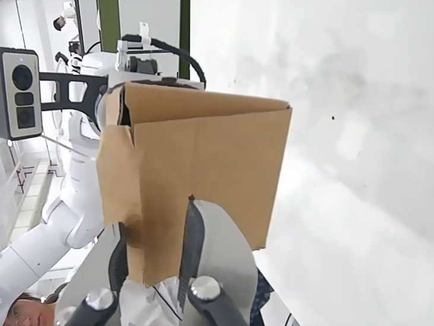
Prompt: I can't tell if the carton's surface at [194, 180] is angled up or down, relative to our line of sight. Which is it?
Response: Down

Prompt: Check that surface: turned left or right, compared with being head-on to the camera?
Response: Right

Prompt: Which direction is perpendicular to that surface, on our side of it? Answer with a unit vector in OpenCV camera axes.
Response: (0.56, 0.19, -0.81)

